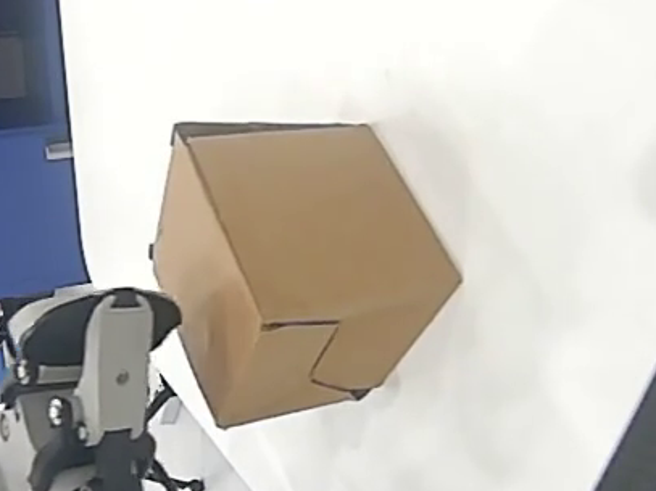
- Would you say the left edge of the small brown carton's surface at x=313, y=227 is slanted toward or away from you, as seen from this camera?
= toward me
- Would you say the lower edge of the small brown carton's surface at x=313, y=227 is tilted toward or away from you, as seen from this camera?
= toward me
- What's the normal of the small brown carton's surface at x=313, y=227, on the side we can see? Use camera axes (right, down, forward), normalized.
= x=0.35, y=-0.54, z=-0.77
